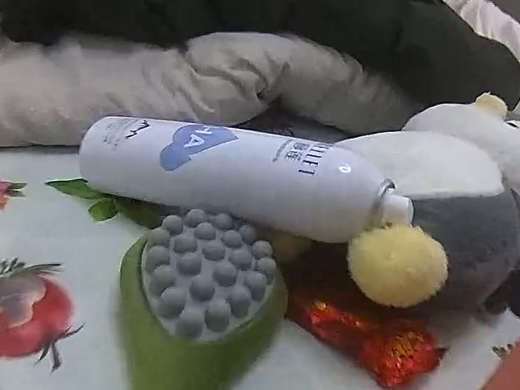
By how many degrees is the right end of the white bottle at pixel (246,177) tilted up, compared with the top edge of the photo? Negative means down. -12
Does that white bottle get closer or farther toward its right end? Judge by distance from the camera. closer
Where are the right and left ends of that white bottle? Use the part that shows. (411,219) and (80,149)
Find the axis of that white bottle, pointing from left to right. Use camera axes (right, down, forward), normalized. [0.89, 0.21, -0.41]
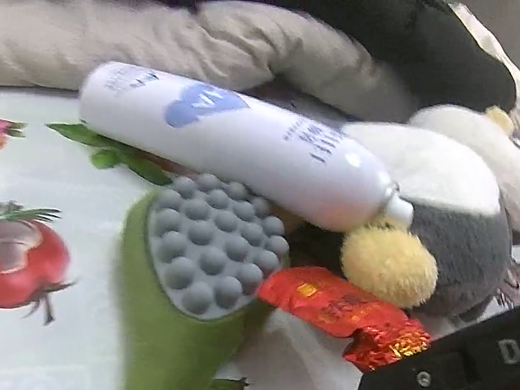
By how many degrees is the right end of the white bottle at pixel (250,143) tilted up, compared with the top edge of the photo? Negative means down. -23
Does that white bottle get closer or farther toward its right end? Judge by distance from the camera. closer
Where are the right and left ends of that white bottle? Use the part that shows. (408,224) and (82,85)
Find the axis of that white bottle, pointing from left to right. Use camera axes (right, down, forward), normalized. [0.84, 0.42, -0.34]
